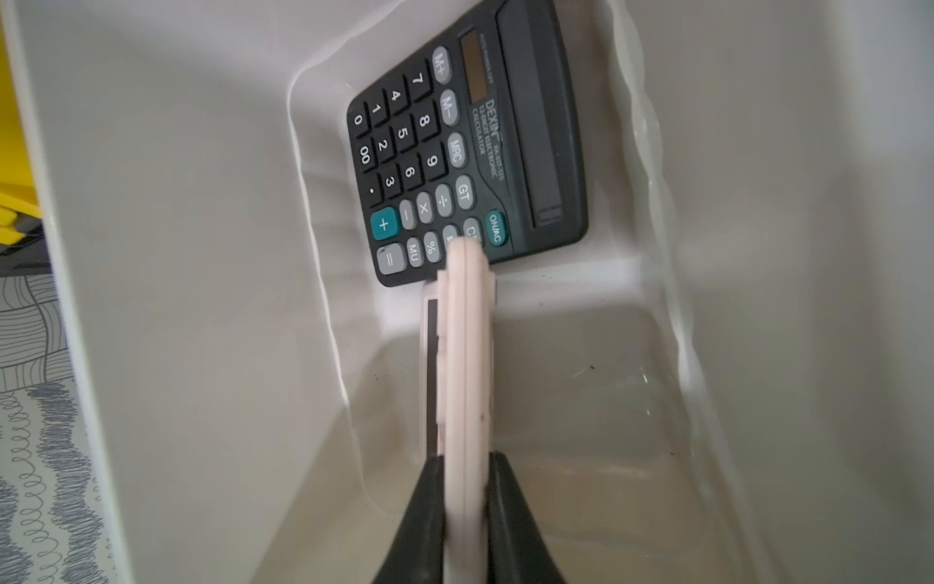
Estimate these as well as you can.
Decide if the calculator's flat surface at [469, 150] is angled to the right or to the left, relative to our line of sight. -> Left
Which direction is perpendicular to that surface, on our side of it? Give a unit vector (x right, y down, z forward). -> [-0.51, 0.15, -0.85]
